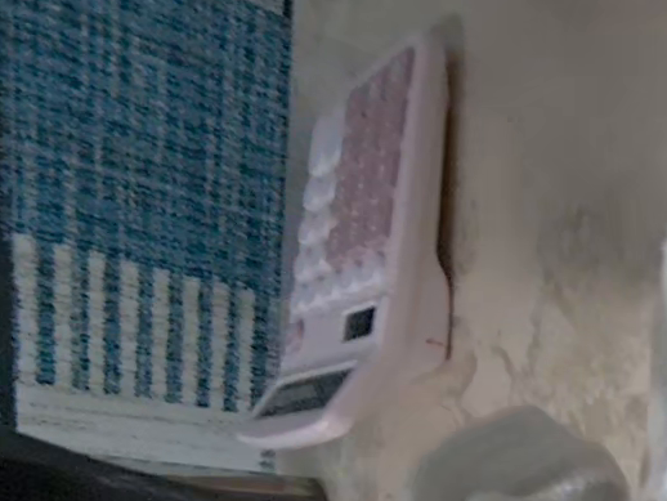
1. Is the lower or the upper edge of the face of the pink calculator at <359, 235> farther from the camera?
the upper edge
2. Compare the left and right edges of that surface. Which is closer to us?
the right edge
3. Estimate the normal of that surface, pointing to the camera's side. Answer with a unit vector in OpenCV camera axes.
(-0.92, -0.30, -0.27)
